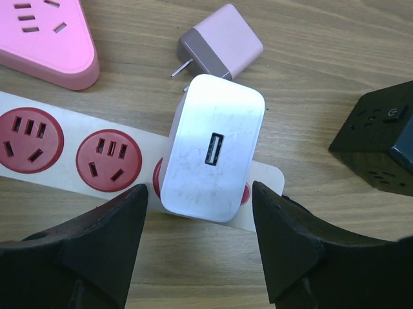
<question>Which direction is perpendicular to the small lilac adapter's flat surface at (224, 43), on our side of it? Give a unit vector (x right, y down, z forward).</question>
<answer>x=0.21, y=-0.01, z=-0.98</answer>
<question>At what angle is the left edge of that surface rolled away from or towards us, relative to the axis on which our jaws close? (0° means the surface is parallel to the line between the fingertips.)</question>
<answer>Towards by 13 degrees</answer>
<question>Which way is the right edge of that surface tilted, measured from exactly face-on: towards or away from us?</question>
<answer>Away</answer>
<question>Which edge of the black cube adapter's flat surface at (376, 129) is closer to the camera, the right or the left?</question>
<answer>Right</answer>
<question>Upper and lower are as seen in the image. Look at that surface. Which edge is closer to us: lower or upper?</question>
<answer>Lower</answer>
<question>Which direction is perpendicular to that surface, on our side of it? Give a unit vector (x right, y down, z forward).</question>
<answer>x=-0.82, y=-0.55, z=-0.17</answer>
